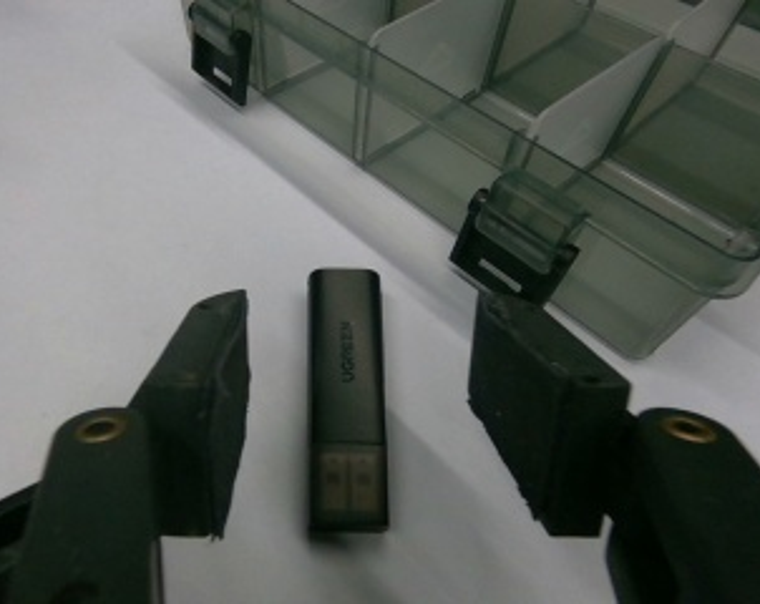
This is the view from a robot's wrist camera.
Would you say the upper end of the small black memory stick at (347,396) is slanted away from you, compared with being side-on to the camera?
yes
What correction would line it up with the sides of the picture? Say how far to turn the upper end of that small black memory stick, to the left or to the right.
turn it right by 1 degree
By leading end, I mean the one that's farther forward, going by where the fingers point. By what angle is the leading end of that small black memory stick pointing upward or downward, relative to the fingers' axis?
up by 39 degrees
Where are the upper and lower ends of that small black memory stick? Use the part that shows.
(345,270) and (349,532)
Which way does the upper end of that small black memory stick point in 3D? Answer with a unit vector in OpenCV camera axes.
[-0.05, -0.83, 0.55]
